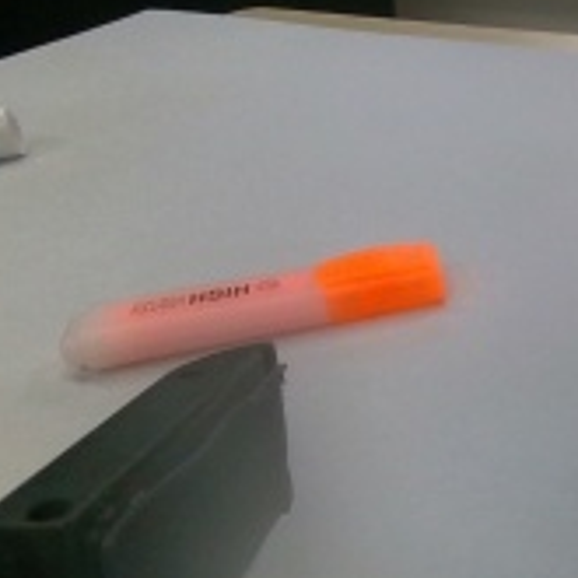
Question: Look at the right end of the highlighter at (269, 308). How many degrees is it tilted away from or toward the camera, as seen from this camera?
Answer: 8 degrees toward the camera

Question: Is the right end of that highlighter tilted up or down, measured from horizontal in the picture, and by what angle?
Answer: 12 degrees up

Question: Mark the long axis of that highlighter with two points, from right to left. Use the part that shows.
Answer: (444, 271) and (63, 351)

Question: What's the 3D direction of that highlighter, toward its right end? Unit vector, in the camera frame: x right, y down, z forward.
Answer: x=0.97, y=-0.22, z=-0.11

